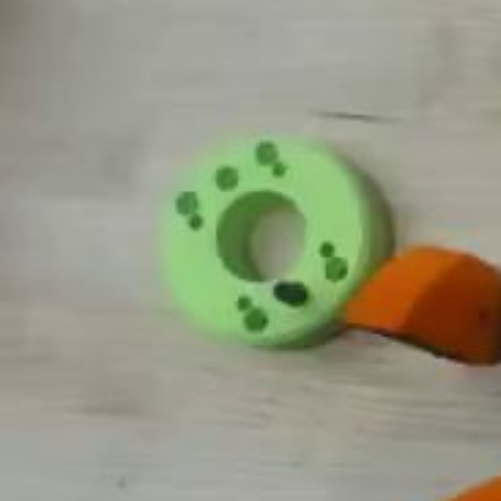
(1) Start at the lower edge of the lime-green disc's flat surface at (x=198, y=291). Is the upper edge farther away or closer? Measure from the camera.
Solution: farther away
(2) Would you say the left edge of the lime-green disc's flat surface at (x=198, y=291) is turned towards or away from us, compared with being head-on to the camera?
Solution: away
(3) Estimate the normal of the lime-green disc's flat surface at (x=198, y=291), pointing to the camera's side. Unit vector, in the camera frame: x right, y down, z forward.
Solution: [-0.51, -0.22, -0.83]
